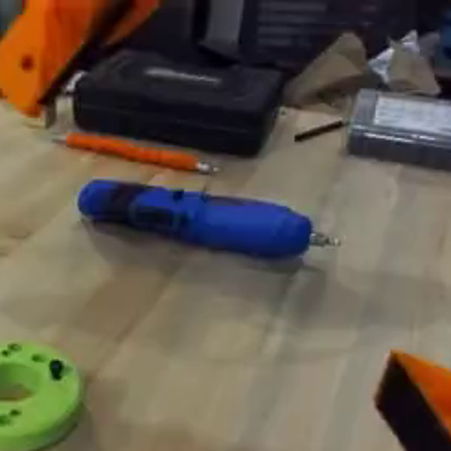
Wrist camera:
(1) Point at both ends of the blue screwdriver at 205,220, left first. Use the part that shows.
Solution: 78,196 and 339,245
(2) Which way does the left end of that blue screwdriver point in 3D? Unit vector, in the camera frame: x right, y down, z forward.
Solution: x=-0.97, y=-0.20, z=0.16
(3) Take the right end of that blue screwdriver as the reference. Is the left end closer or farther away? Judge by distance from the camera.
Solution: Farther away
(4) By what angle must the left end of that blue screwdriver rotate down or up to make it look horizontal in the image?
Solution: Turn it 11° down
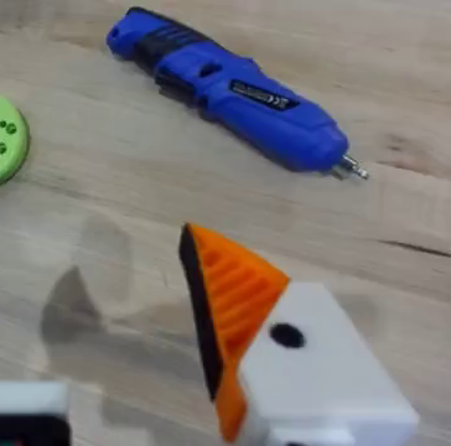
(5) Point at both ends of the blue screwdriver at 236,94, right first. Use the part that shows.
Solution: 365,180 and 118,16
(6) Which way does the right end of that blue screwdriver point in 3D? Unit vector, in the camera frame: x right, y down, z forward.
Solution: x=0.78, y=0.62, z=0.04
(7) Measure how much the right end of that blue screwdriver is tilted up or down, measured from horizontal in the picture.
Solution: 34° down
